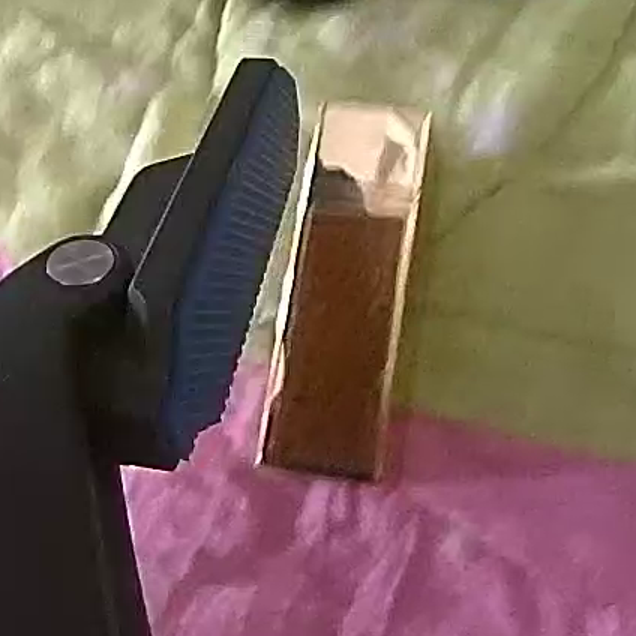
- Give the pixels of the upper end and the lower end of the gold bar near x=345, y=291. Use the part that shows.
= x=381, y=103 and x=312, y=477
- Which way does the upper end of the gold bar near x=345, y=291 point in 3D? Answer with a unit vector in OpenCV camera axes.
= x=0.20, y=-0.97, z=0.12
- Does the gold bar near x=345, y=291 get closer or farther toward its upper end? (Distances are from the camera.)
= Farther
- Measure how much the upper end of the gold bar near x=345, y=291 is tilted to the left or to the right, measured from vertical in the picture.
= Right by 11°
